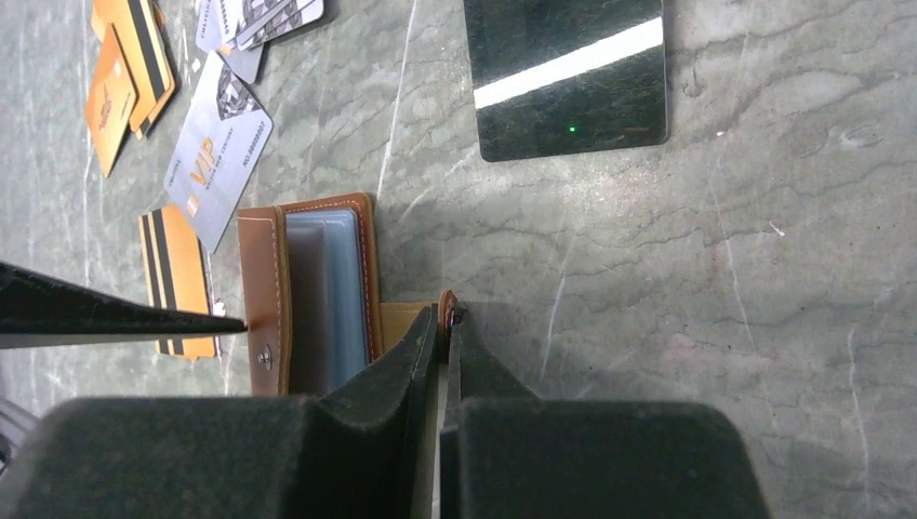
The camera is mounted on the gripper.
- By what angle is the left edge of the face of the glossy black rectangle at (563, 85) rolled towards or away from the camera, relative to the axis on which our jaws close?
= 34 degrees away from the camera
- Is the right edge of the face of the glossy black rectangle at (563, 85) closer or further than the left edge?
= Closer
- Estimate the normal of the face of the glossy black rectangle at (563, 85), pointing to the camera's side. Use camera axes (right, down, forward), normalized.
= [-0.59, 0.22, -0.78]
